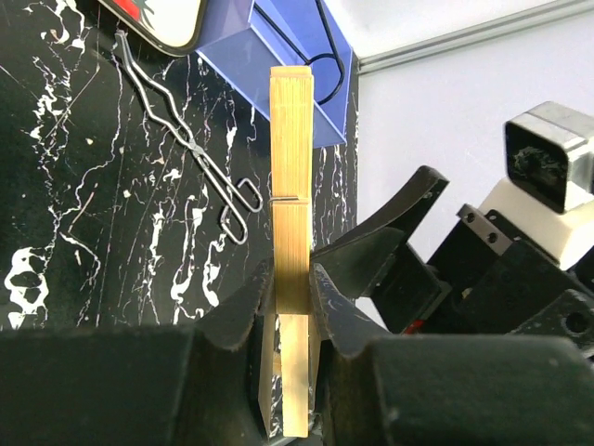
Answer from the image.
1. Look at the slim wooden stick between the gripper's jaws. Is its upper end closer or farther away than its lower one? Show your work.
Ends: upper (290, 66); lower (295, 437)
Axis, lower to upper (right, down, forward): [0.00, -0.86, -0.51]
Result: closer
